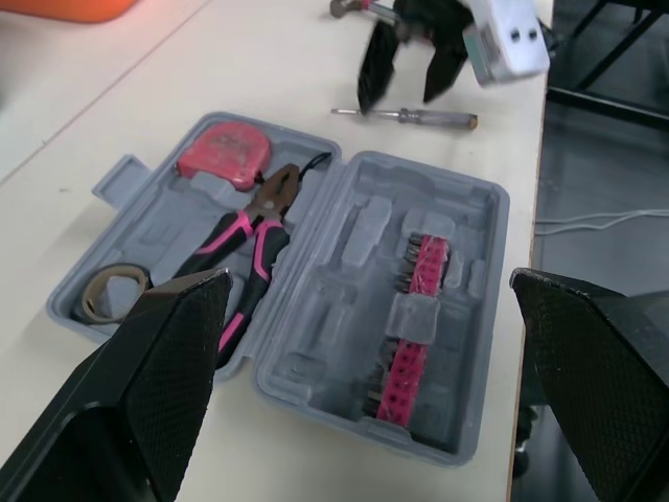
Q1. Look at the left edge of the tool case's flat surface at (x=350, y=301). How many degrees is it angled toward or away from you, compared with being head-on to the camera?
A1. toward me by 3°

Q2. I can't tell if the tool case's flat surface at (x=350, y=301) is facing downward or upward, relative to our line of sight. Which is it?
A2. upward

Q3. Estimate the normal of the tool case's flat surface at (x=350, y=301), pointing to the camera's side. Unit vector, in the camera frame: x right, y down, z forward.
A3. [0.01, -0.52, -0.85]

